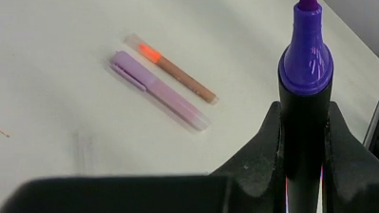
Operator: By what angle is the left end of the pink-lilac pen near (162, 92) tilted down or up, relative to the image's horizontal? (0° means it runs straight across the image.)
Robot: up by 37 deg
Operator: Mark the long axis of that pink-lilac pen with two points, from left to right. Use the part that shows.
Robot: (114, 56) and (208, 126)
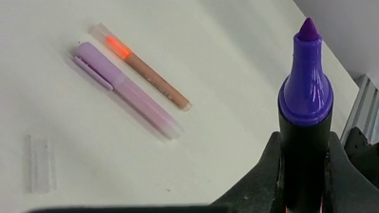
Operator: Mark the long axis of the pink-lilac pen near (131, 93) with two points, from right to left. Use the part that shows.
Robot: (180, 135) and (76, 47)
